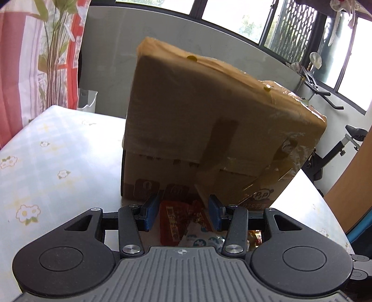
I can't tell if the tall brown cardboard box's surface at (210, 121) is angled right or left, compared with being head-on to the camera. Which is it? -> right
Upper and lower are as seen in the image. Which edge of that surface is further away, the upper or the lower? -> lower
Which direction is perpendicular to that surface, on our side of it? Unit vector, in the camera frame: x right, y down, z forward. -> x=0.08, y=0.60, z=-0.79
